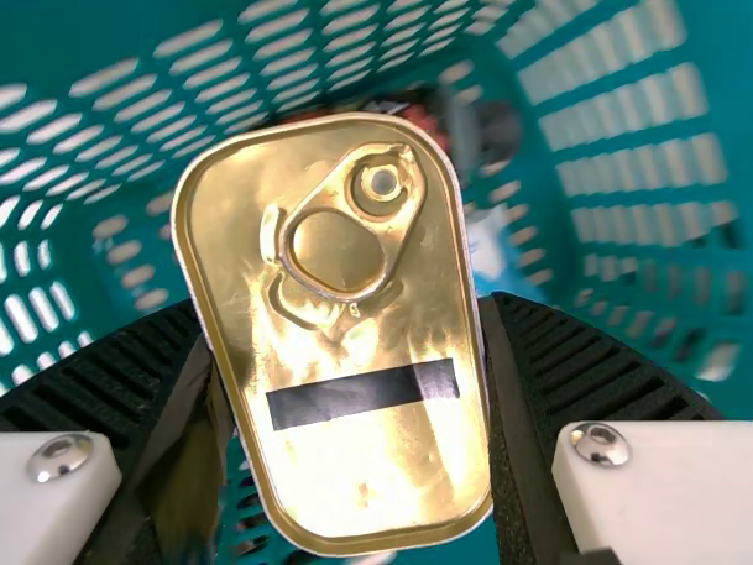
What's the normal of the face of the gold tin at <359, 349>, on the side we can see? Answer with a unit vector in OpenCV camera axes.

(0.02, 0.18, -0.98)

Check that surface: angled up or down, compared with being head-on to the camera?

Down

